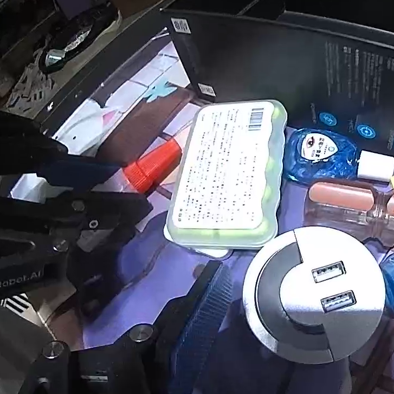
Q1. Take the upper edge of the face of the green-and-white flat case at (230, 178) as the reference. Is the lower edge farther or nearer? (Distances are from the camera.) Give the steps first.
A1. Normal (right, down, forward): (-0.37, -0.46, -0.80)
Result: nearer

